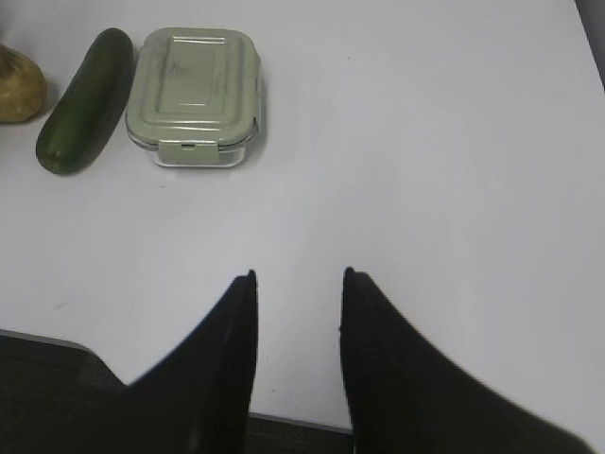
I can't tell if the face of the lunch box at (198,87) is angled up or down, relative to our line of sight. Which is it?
up
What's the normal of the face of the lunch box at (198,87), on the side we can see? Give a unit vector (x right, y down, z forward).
x=0.09, y=-0.51, z=-0.86
